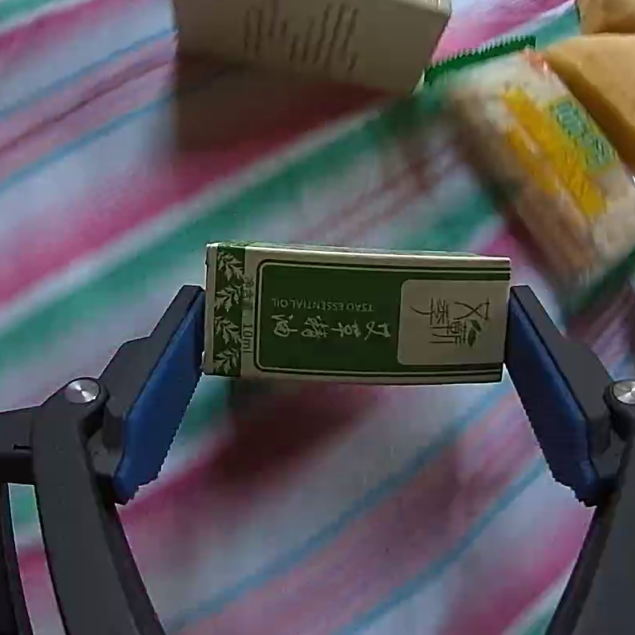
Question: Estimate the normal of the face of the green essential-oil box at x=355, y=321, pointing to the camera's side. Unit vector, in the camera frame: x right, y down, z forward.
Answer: [0.03, 0.14, -0.99]

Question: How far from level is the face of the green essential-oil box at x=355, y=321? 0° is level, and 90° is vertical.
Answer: 20°

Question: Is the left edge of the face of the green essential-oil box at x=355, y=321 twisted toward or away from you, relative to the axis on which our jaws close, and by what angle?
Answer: 5° toward

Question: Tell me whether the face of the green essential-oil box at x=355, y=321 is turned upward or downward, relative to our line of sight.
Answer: down

